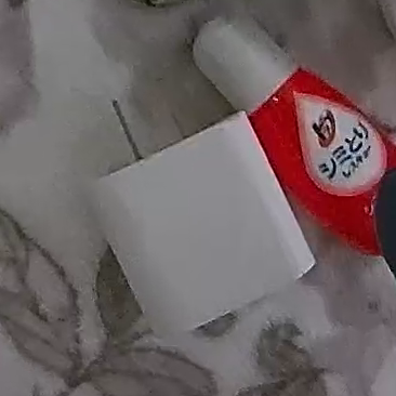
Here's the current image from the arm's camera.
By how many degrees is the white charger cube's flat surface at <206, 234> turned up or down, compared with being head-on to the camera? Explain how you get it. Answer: Normal (right, down, forward): x=0.07, y=0.09, z=-0.99
Result: 8° down.
